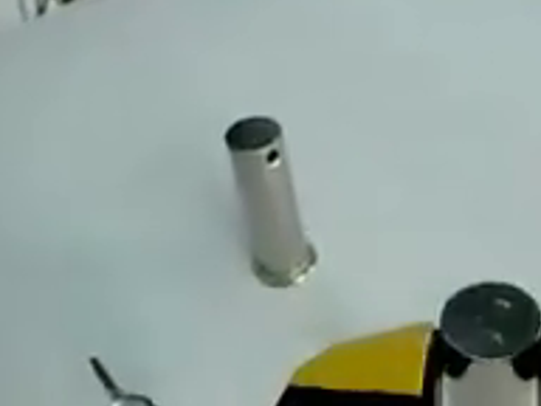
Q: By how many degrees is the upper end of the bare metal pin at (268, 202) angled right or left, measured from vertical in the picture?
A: 13 degrees left.
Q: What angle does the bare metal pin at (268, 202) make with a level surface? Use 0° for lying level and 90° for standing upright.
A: 88 degrees.
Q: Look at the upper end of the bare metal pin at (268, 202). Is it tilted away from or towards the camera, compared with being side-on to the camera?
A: Towards the camera.
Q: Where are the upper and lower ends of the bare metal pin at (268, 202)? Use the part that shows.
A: (250, 116) and (289, 286)
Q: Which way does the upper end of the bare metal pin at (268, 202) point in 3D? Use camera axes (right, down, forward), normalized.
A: (-0.16, -0.75, -0.64)
